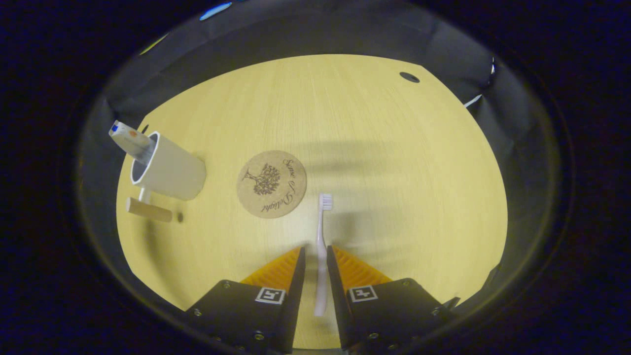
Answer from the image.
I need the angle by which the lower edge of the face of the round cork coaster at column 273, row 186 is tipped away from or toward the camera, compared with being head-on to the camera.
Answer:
16° toward
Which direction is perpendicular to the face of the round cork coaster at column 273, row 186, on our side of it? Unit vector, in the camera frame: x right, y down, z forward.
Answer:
(-0.06, -0.32, -0.95)
